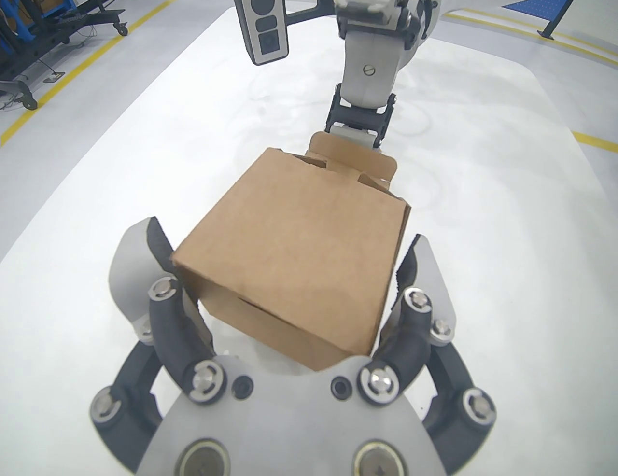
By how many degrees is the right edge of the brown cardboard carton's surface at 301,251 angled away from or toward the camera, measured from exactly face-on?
4° away from the camera
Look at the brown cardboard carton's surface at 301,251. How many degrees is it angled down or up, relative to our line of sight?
25° up
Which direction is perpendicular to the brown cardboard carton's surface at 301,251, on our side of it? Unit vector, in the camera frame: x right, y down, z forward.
x=0.10, y=-0.48, z=-0.87
